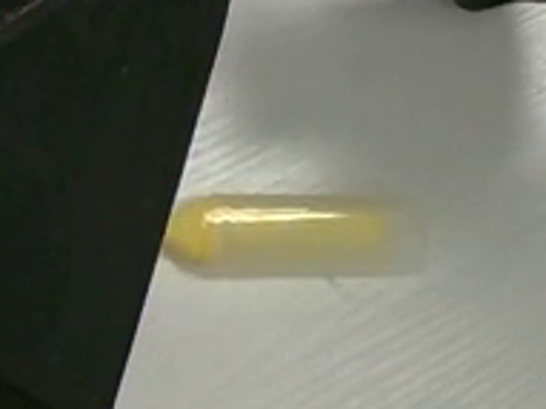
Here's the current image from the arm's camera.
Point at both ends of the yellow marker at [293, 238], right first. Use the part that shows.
[417, 237] and [164, 238]
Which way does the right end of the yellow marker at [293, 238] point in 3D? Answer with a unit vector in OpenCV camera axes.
(0.99, 0.05, 0.10)
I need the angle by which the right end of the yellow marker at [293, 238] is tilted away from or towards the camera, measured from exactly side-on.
7° away
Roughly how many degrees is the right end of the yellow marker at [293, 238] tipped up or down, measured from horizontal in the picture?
0°
